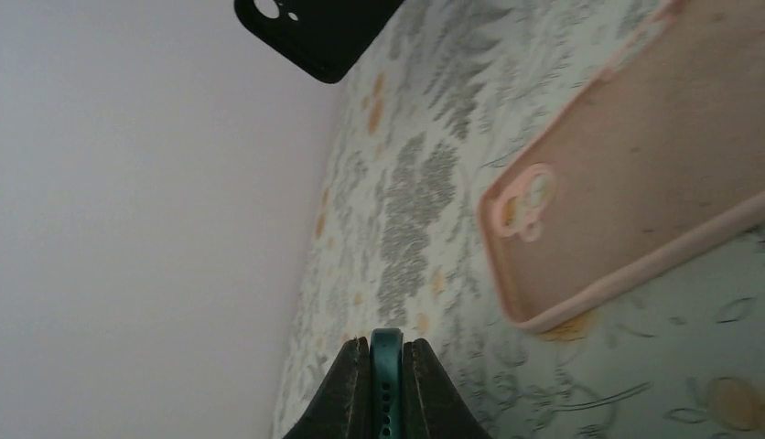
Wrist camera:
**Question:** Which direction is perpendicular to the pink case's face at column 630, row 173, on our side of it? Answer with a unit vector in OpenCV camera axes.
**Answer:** [-0.90, -0.20, -0.39]

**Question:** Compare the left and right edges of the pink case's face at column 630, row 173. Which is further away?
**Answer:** Left.

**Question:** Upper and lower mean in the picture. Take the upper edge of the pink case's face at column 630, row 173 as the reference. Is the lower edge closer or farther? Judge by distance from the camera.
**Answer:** Closer.

